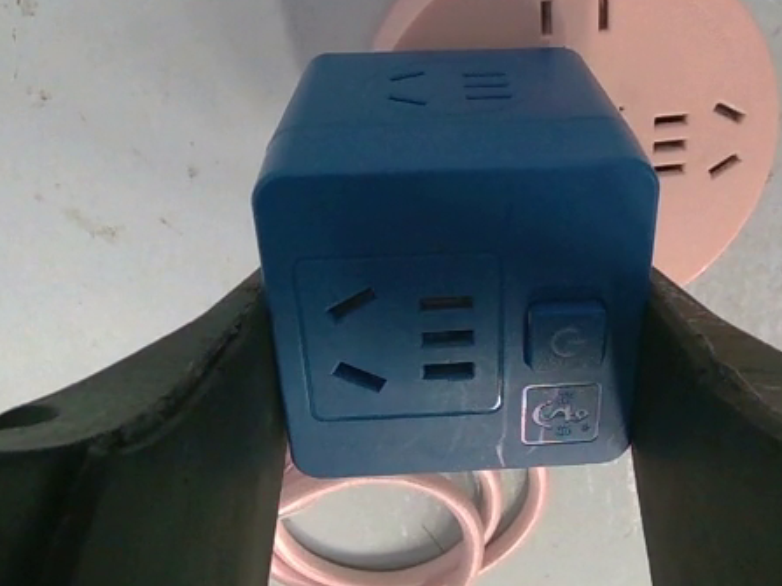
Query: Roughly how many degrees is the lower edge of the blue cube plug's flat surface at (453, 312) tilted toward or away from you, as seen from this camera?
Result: away from me by 33°
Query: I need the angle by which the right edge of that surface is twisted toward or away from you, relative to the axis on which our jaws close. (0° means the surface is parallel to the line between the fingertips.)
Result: away from me by 4°
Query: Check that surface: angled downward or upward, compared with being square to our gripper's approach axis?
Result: upward
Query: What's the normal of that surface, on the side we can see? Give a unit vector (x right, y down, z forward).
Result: [-0.02, 0.52, -0.85]
